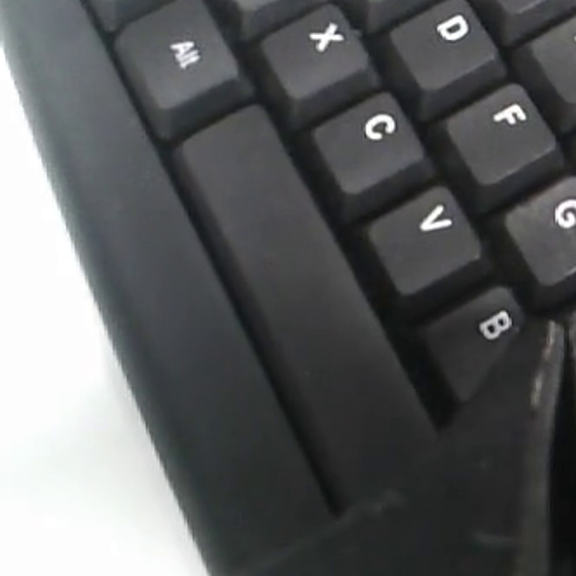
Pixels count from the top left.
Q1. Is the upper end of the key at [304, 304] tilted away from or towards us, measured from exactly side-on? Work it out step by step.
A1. Ends: upper [212, 122]; lower [395, 485]
Axis, lower to upper (right, down, forward): [-0.42, -0.85, 0.31]
Result: Away

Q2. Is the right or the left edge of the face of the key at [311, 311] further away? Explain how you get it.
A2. Normal (right, down, forward): [-0.36, -0.16, -0.92]
Result: Left

